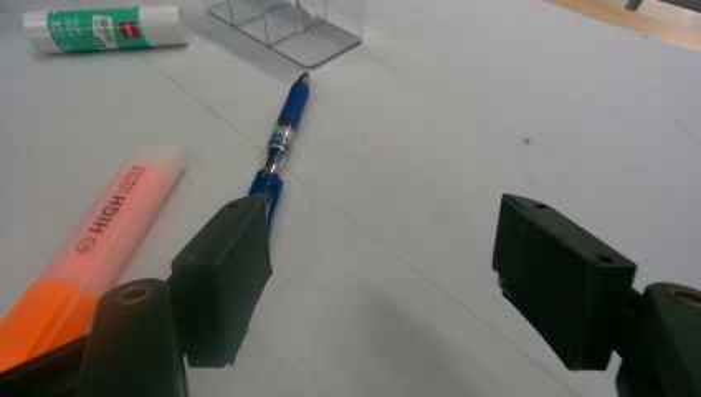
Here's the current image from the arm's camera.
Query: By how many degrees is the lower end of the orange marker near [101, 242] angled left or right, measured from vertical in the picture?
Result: 34 degrees left
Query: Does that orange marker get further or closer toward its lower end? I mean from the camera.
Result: closer
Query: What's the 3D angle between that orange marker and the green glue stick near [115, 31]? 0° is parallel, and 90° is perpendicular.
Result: 72 degrees
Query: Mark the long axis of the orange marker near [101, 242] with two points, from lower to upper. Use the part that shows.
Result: [12, 373] and [168, 140]
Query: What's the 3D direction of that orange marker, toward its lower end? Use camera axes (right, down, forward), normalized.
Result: [-0.13, 0.78, -0.62]
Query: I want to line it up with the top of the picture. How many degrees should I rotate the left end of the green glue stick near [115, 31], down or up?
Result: turn it 2 degrees up
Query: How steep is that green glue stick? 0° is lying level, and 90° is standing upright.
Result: 1 degree
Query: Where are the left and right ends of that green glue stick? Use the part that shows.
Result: [27, 34] and [188, 28]
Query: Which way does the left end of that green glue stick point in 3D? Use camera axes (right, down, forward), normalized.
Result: [-0.98, 0.11, -0.15]
